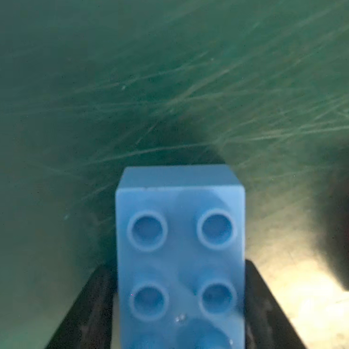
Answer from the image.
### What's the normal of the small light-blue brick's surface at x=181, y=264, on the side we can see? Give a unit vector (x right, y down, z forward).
(0.03, 0.22, -0.97)

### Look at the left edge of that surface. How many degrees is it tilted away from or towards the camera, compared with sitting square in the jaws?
1° towards

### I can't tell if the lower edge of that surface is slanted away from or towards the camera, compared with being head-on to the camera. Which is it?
away

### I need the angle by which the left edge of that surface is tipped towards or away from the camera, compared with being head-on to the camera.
3° towards

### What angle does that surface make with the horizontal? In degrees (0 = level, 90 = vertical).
5°

